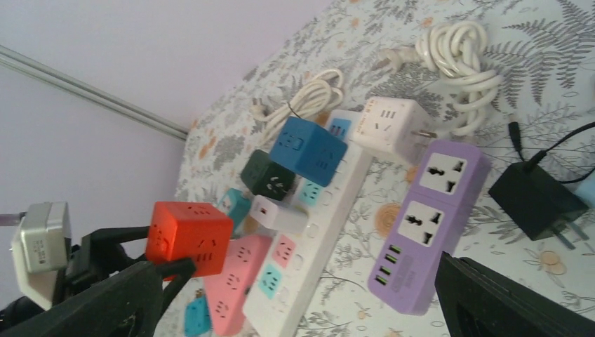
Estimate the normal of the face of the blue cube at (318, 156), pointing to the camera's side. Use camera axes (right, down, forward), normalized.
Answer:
(0.54, 0.29, -0.79)
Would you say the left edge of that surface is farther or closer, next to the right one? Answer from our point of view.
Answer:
Closer
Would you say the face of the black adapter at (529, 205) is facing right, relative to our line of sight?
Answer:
No
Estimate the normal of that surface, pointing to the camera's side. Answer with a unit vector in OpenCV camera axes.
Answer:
(-0.95, 0.05, -0.31)
